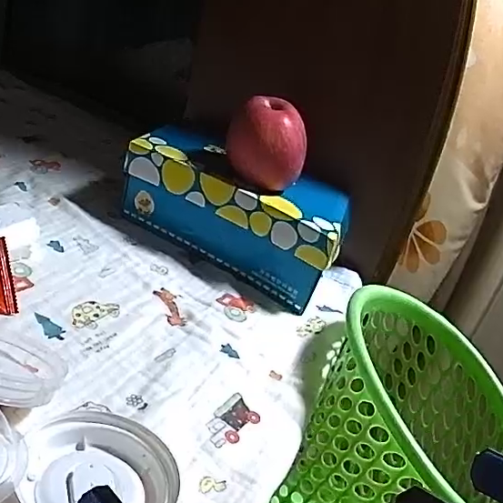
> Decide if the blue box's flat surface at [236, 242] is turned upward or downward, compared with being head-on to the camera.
down
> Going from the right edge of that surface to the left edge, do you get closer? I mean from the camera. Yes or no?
no
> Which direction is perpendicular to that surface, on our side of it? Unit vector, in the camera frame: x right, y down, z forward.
(-0.32, 0.41, -0.85)
